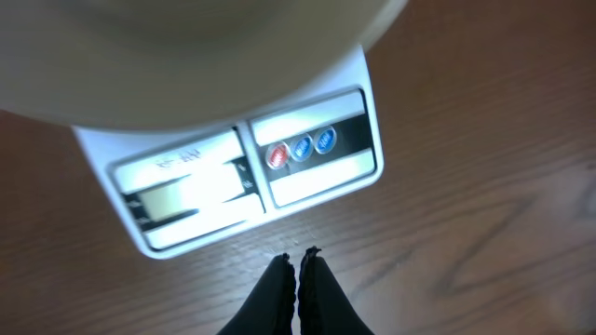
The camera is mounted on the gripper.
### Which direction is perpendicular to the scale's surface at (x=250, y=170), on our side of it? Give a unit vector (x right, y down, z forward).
(0.24, 0.29, -0.93)

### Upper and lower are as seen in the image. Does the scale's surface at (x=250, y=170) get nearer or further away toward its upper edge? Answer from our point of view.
Nearer

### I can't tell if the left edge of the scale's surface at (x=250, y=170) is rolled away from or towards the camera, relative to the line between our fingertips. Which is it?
Towards

